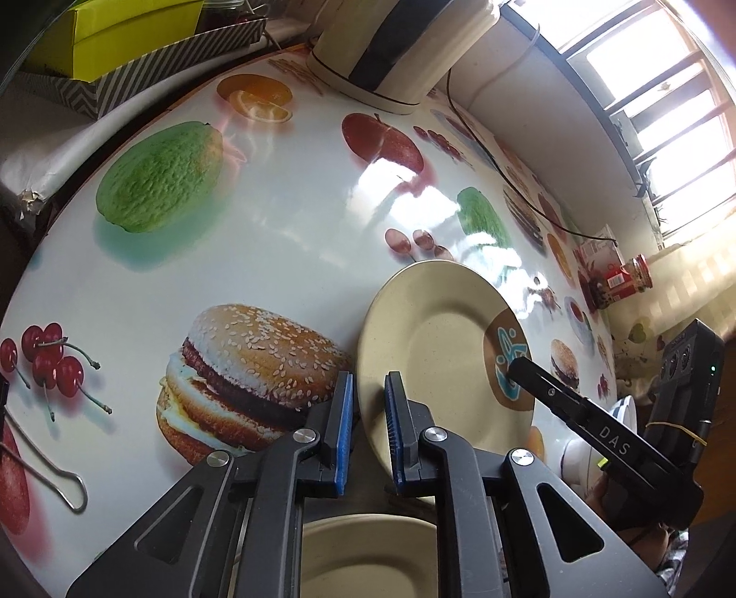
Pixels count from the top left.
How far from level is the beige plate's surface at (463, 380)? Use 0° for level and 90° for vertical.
4 degrees
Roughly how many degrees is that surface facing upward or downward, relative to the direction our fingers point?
34 degrees up
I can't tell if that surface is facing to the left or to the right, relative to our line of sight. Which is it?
Right
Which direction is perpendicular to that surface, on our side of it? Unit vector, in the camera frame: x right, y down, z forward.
x=0.43, y=-0.32, z=-0.84
